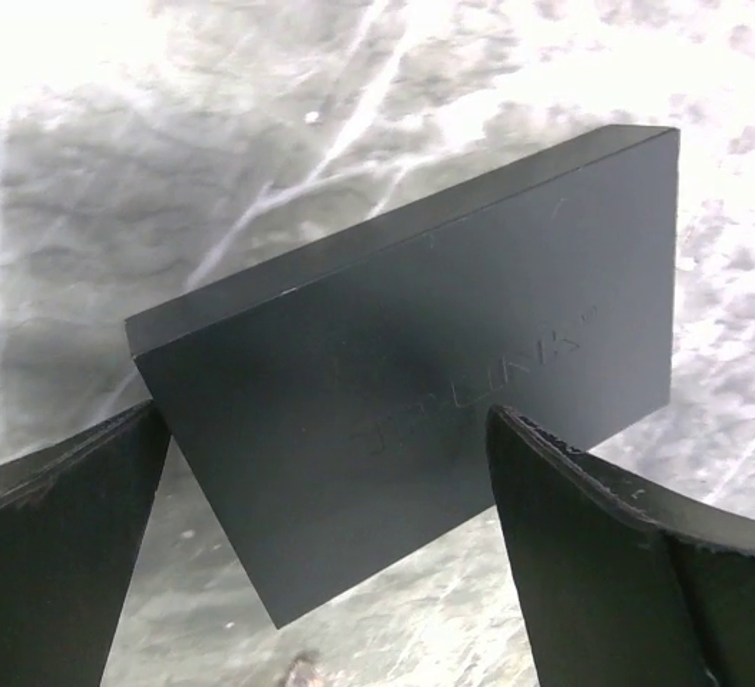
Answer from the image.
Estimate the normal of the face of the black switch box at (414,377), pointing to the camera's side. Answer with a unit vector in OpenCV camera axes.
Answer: (0.44, 0.35, -0.82)
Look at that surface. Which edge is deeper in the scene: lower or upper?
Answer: The lower edge.
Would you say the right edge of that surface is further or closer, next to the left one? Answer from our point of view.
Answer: Further.
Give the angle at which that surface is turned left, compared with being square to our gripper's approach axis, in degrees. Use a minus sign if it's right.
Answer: -27
